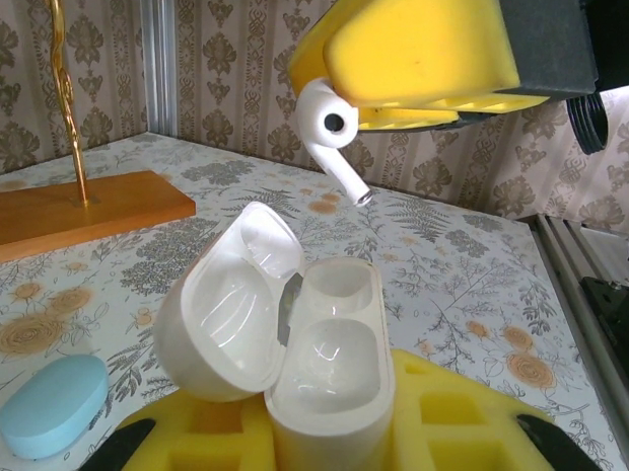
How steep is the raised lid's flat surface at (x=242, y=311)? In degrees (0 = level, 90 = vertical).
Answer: 38 deg
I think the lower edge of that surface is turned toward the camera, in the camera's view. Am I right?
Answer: Yes
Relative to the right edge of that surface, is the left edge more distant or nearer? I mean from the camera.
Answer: Nearer
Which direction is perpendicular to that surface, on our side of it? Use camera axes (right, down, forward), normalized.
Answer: [0.72, -0.60, -0.35]
